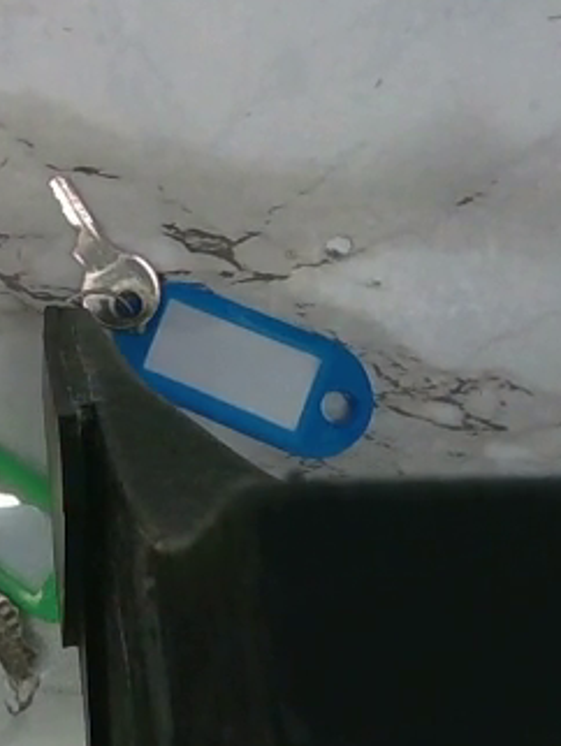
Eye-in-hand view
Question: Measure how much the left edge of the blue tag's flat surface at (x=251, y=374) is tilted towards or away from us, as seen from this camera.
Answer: towards by 4 degrees

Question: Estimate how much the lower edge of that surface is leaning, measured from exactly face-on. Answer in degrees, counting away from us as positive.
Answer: 6

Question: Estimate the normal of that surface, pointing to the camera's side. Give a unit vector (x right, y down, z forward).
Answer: x=0.10, y=0.11, z=-0.99

